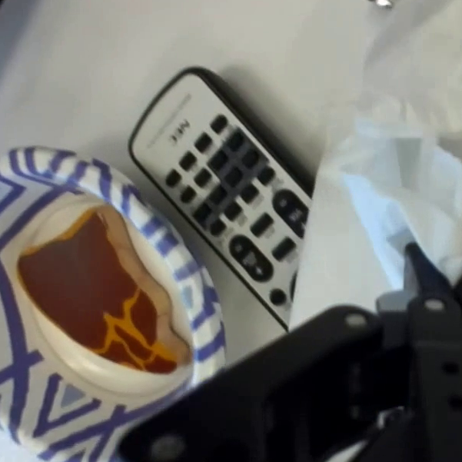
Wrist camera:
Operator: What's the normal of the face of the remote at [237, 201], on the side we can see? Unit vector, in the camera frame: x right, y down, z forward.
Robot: x=-0.46, y=0.24, z=-0.86
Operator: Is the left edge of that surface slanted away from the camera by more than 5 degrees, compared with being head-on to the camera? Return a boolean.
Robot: True
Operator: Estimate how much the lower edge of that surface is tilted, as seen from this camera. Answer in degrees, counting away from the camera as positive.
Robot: 12
